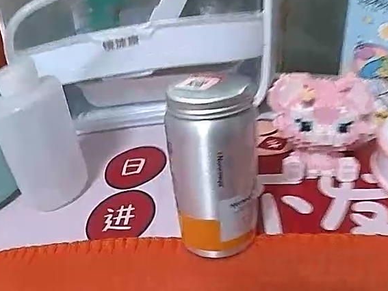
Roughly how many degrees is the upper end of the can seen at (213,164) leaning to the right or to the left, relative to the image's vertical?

6° left

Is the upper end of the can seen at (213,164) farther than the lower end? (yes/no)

no

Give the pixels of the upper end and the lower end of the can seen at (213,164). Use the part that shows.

(205,73) and (223,257)

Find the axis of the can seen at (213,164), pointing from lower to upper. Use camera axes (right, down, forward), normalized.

(-0.13, -0.91, -0.39)

